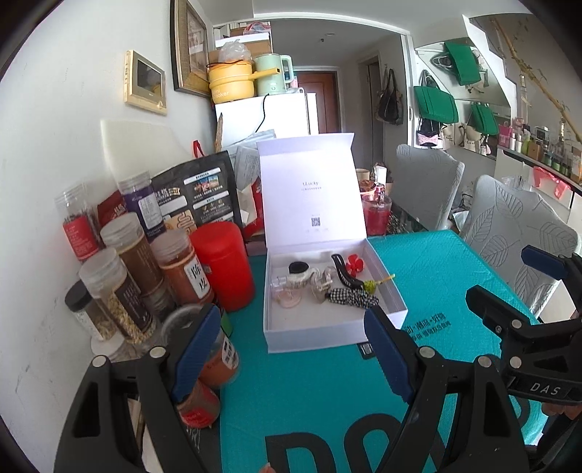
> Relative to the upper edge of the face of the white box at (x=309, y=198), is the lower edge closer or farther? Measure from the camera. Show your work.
Normal (right, down, forward): x=-0.03, y=-0.13, z=-0.99
Result: Closer.
